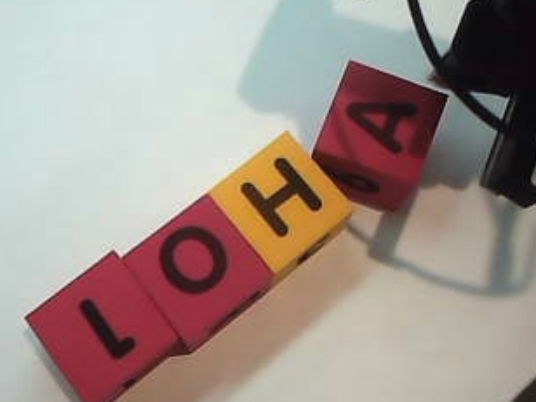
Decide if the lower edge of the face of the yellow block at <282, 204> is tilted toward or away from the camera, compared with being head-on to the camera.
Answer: Toward
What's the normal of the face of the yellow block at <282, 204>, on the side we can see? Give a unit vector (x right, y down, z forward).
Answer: x=0.03, y=-0.30, z=-0.95
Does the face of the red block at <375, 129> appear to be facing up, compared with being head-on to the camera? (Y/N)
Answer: Y
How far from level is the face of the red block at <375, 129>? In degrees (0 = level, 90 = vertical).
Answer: 2 deg
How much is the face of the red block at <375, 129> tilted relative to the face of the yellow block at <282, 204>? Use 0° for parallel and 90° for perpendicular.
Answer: 3 deg
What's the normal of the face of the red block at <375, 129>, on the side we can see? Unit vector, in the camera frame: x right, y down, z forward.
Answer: x=0.01, y=-0.25, z=-0.97
